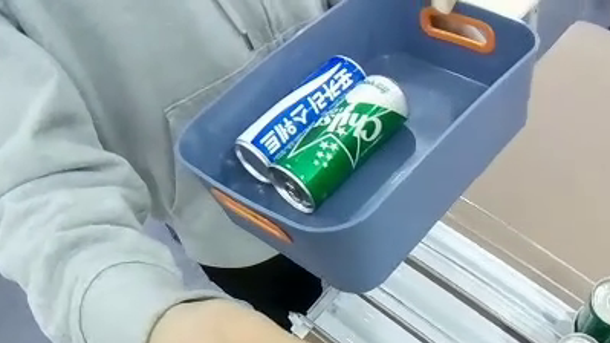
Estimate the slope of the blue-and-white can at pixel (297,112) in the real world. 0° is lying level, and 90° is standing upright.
0°
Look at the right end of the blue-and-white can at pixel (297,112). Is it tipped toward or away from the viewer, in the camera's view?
away
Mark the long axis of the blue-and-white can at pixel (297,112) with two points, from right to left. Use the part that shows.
(355,61) and (242,164)
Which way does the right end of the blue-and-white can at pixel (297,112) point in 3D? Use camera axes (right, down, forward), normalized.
x=0.66, y=-0.66, z=0.35
